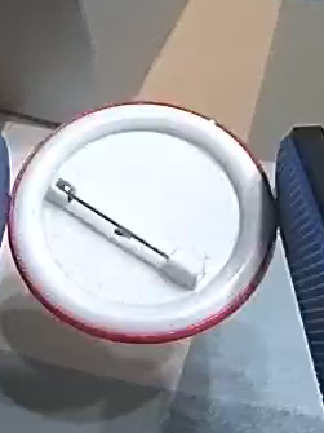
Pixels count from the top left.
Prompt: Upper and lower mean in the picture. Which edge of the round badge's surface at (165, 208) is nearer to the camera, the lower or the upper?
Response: The lower edge.

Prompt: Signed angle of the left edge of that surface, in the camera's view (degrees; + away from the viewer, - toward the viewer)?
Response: 1

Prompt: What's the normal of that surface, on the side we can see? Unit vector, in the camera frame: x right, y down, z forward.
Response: [-0.02, -0.37, -0.93]

